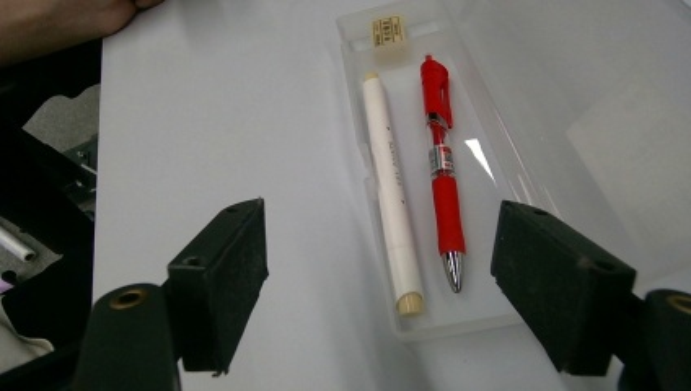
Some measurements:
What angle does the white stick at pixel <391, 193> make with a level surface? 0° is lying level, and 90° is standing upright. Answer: 1°
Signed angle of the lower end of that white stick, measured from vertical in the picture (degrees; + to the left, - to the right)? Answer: -10
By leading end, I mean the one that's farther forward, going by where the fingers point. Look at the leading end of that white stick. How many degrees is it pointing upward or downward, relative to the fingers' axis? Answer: 39° up
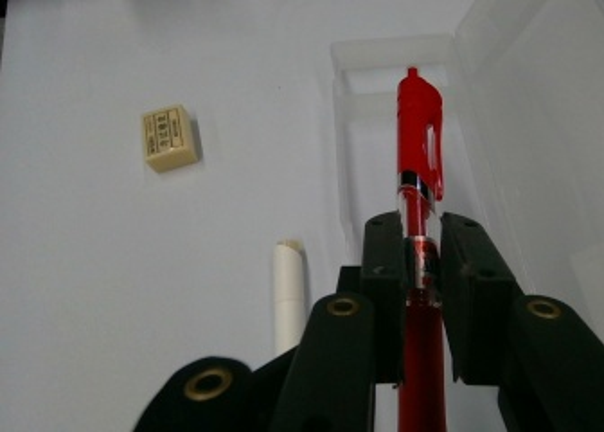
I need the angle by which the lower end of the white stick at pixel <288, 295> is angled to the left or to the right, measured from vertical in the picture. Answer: 1° right
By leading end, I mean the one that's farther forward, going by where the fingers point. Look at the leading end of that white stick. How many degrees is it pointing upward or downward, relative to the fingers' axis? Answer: 50° up
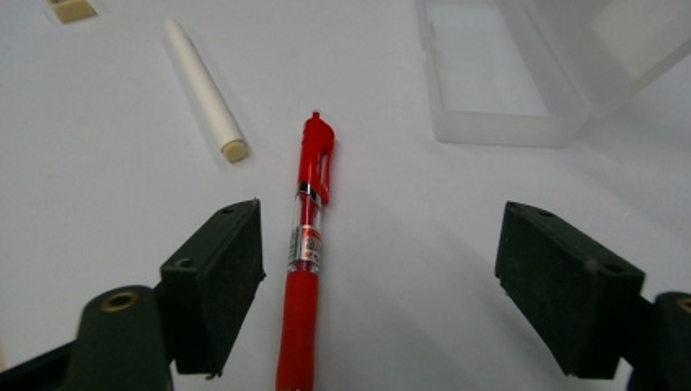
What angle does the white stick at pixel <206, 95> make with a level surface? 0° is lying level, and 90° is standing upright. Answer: 1°
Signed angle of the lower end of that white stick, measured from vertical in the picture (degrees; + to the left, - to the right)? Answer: -27
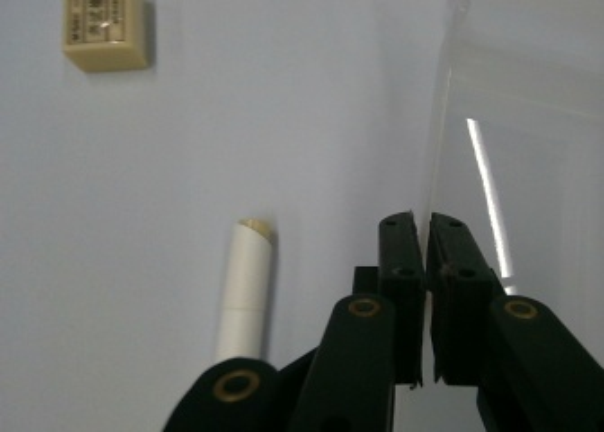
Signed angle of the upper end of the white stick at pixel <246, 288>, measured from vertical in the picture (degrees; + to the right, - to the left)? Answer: 7
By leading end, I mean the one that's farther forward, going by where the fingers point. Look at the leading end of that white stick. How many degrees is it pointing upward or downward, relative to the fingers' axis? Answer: 64° up
